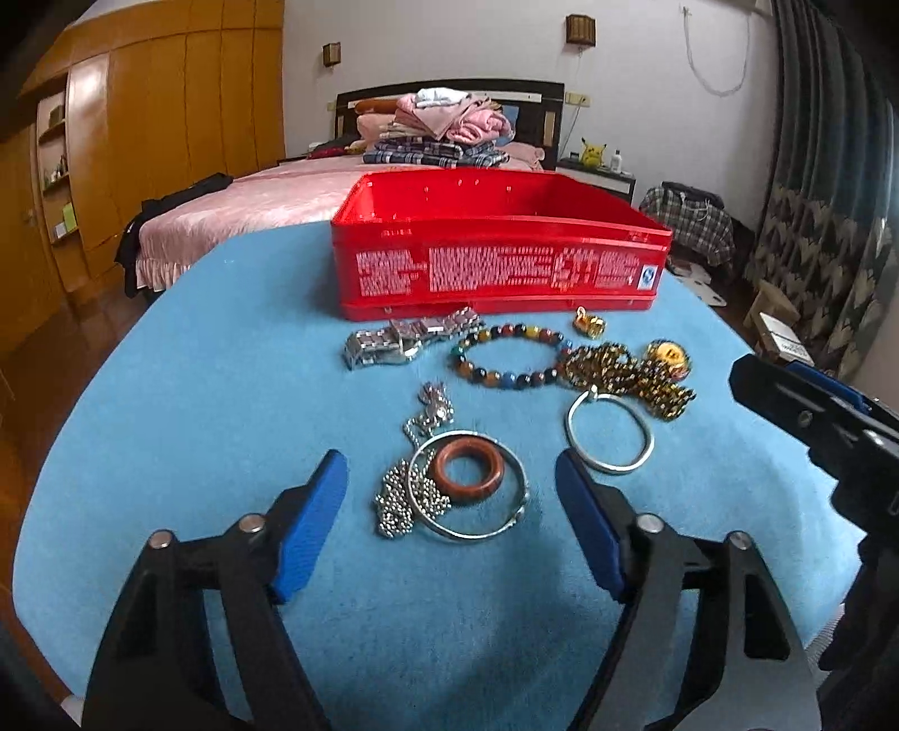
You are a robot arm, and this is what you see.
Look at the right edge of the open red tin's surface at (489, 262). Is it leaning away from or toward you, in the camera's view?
Away from me
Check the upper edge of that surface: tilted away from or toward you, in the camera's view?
Toward me
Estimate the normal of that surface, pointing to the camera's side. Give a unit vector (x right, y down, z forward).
(0.13, 0.63, -0.77)
